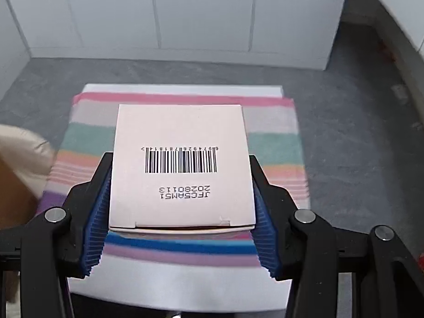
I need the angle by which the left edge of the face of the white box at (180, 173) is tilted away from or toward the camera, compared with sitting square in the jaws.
0°
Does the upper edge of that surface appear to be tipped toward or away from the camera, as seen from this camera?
away from the camera
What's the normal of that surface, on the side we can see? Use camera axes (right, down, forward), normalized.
(0.12, -0.32, -0.94)
